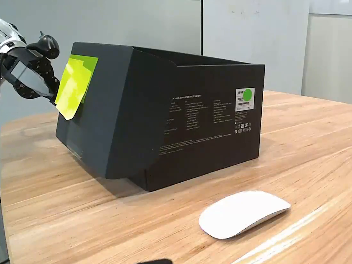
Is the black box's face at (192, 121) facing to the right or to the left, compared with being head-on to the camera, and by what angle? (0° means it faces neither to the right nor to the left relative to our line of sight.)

36 degrees to the right.

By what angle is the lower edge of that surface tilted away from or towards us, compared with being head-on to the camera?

12 degrees away from us.

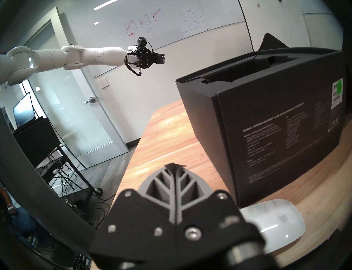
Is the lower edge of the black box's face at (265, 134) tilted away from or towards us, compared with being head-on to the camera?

Away from us.

